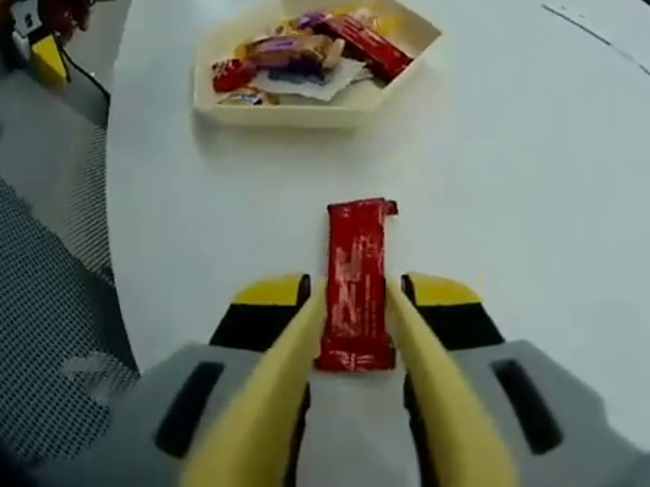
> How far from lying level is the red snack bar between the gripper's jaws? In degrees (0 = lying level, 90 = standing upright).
7 degrees.
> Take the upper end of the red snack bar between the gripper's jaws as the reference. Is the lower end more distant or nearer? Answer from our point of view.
Nearer.
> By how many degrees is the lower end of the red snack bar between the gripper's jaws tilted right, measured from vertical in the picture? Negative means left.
-1
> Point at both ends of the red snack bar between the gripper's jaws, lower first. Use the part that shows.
(355, 372) and (357, 198)
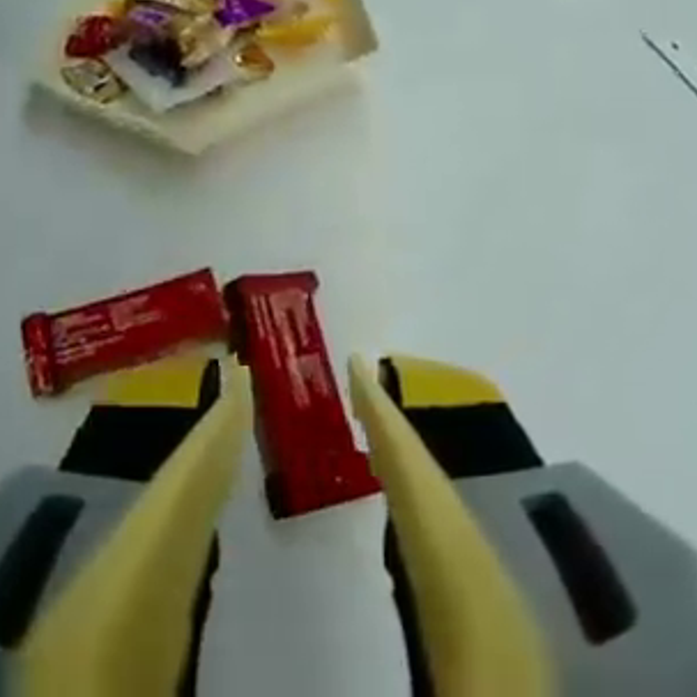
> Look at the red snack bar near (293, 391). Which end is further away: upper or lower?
Upper.
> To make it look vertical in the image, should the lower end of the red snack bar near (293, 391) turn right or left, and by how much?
Turn it 14 degrees left.
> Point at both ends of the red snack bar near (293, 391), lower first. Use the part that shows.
(325, 508) and (265, 272)
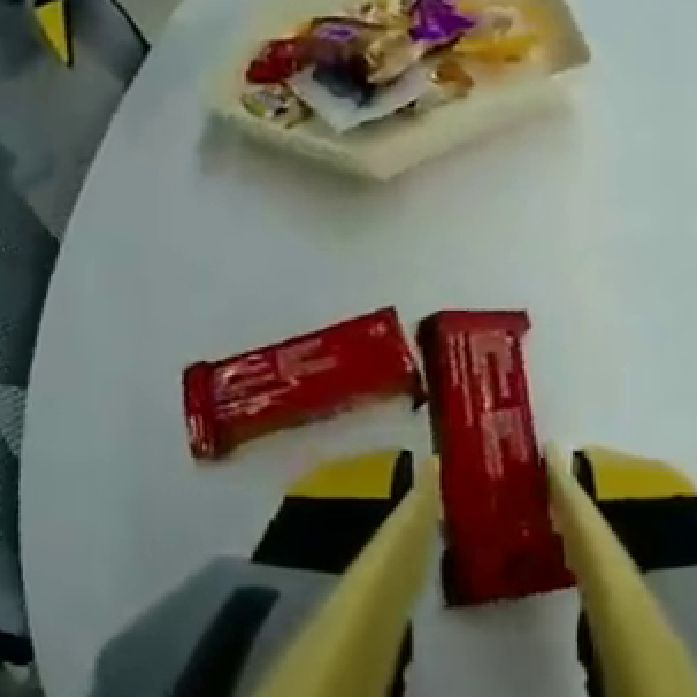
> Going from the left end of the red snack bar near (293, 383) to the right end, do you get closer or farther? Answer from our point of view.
Closer.
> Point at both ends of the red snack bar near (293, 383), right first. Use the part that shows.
(408, 346) and (179, 418)
